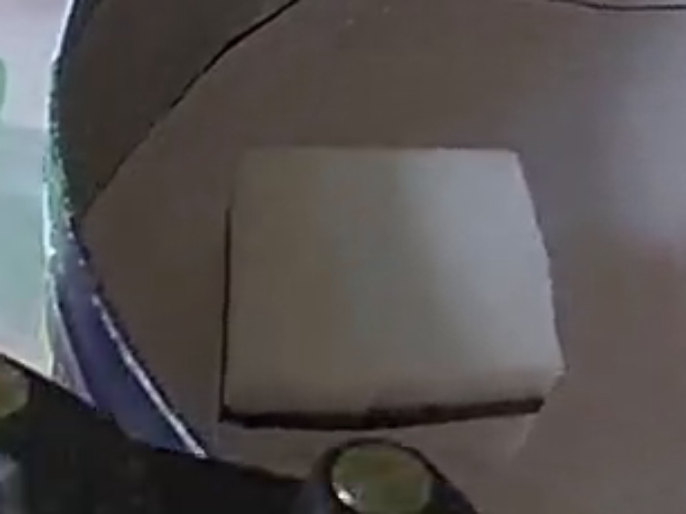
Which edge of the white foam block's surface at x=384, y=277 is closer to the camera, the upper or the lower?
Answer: Lower
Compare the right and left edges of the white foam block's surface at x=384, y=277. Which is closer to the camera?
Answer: Left
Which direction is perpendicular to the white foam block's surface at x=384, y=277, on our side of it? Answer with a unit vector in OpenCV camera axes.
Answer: [0.16, -0.62, -0.77]
